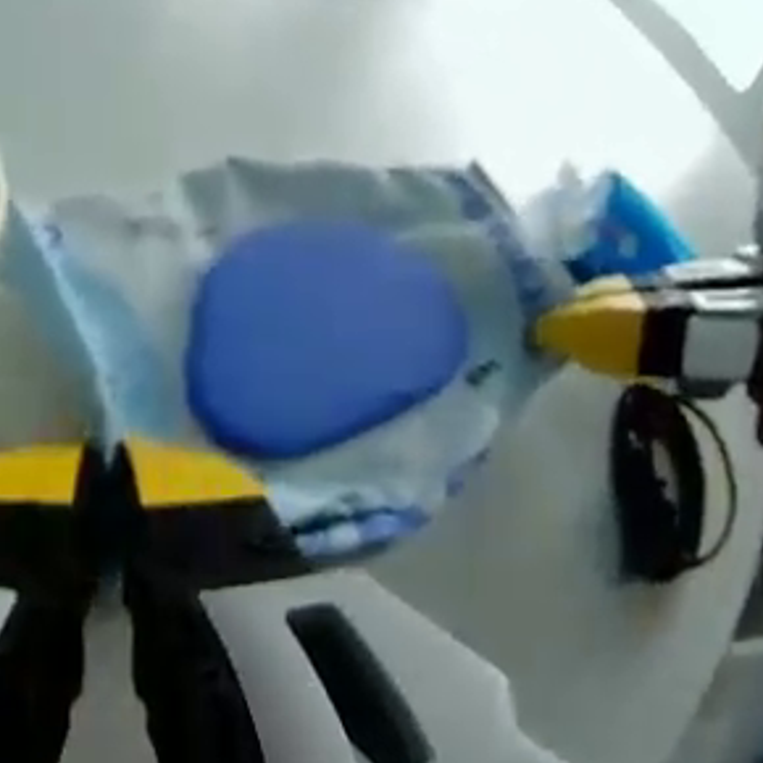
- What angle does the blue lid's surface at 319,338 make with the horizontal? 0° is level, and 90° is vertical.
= 2 degrees.
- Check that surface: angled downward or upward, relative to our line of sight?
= Up.
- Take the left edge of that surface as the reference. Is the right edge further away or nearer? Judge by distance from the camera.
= Further away.
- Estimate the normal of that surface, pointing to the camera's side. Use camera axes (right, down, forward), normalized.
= [0.56, -0.36, -0.74]
